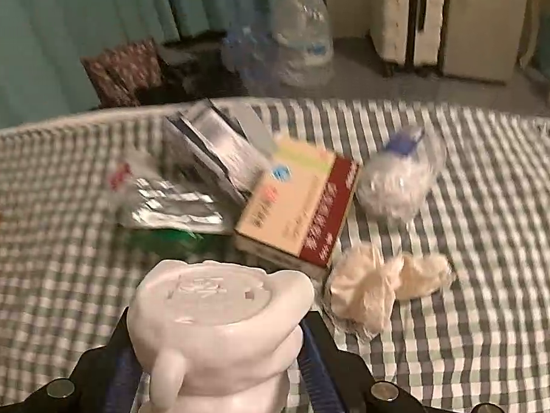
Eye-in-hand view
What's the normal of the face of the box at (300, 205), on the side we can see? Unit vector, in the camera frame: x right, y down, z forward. x=0.06, y=-0.51, z=-0.86
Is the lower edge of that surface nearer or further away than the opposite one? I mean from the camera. nearer
